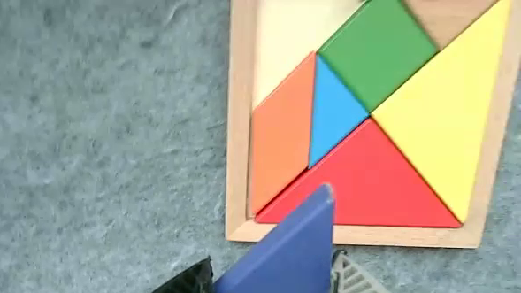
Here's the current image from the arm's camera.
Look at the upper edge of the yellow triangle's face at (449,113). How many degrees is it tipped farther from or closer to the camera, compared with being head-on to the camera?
closer by 4 degrees

